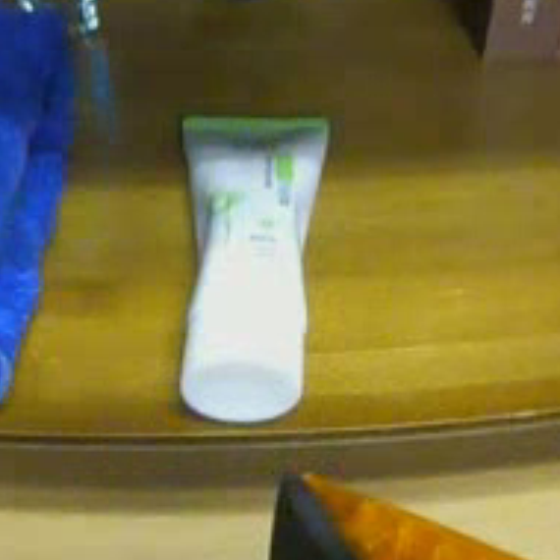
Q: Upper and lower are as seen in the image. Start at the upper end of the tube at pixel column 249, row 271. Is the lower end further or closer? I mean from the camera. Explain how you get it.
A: Ends: lower column 235, row 425; upper column 258, row 117
Axis, upper to lower (right, down, forward): x=-0.02, y=0.76, z=-0.65
Result: closer
